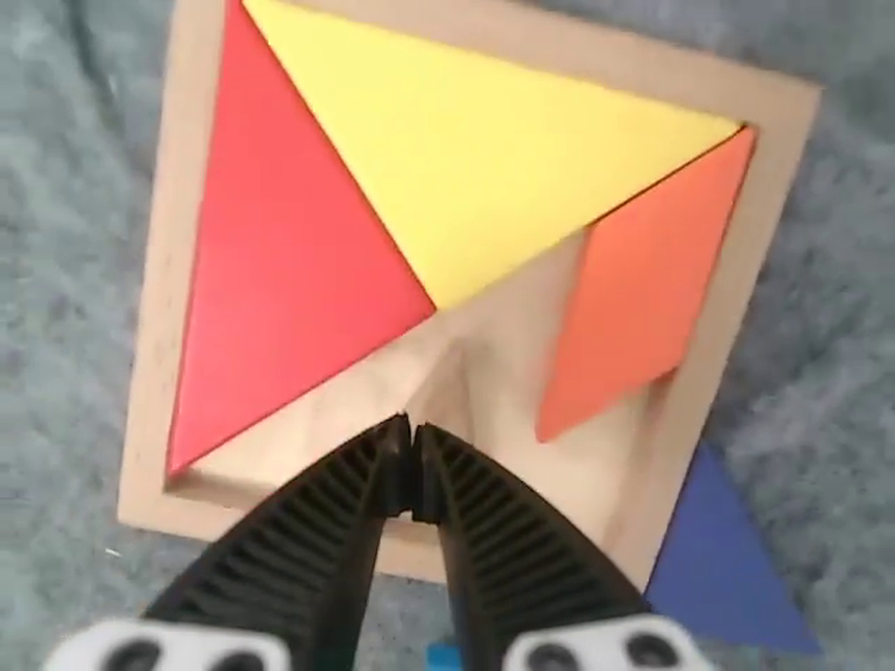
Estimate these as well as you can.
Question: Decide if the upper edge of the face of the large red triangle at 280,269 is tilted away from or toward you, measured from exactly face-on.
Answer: Toward me.

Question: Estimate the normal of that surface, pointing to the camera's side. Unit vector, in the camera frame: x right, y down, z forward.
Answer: x=0.01, y=0.26, z=-0.97

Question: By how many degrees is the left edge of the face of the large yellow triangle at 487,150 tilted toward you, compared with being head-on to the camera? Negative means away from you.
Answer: 6

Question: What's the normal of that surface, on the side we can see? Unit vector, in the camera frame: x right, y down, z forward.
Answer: x=0.05, y=0.28, z=-0.96

